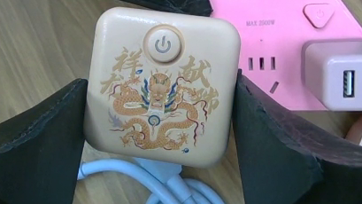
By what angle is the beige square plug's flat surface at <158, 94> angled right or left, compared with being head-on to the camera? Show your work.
Normal (right, down, forward): x=-0.03, y=0.14, z=-0.99
Result: left by 5°
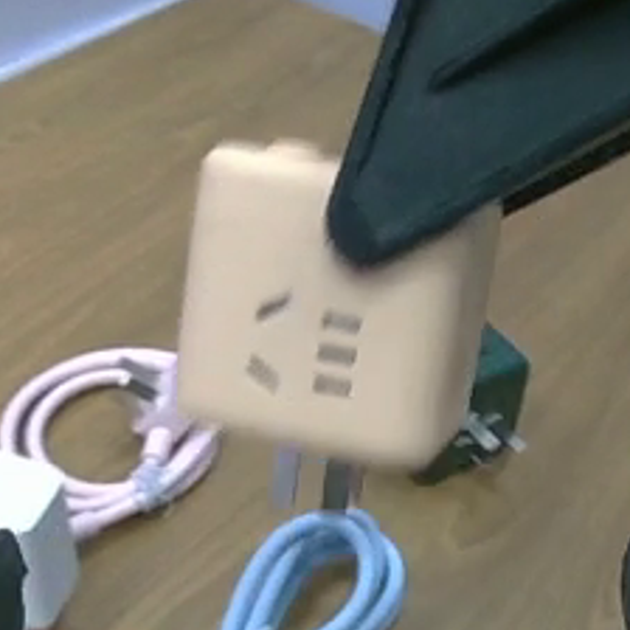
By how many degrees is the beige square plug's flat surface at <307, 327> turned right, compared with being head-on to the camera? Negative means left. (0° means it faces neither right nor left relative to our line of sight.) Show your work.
Normal (right, down, forward): x=-0.29, y=0.07, z=-0.95
Result: -17
